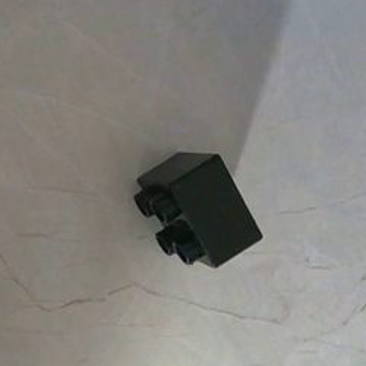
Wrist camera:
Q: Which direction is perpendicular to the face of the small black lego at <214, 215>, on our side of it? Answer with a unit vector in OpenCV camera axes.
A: [0.37, 0.05, -0.93]
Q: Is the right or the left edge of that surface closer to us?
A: The left edge.
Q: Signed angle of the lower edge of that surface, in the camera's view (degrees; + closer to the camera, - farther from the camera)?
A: -7
